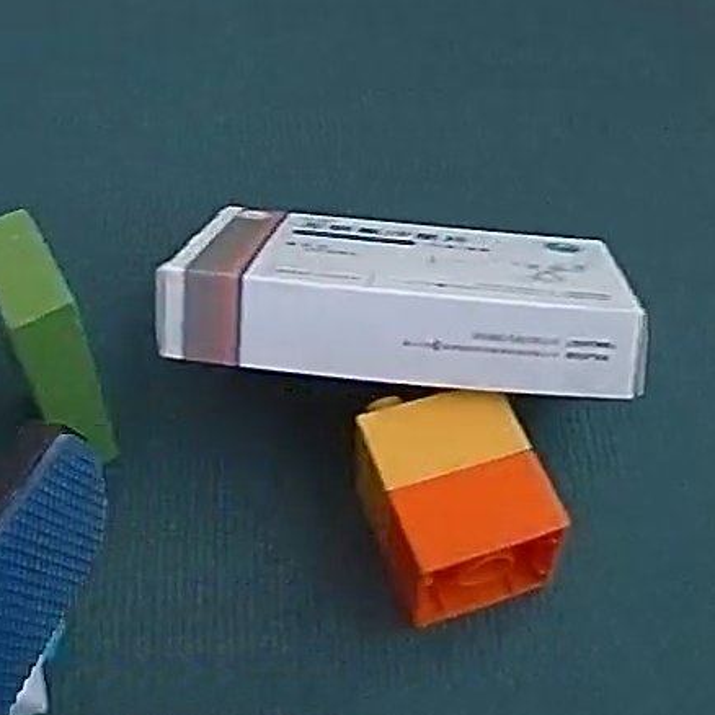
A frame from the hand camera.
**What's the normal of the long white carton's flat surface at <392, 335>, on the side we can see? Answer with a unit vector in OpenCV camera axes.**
x=-0.08, y=0.24, z=-0.97

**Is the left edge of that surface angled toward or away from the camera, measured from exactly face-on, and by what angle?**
away by 3°

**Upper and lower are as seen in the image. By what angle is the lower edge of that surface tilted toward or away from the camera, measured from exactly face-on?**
away by 13°

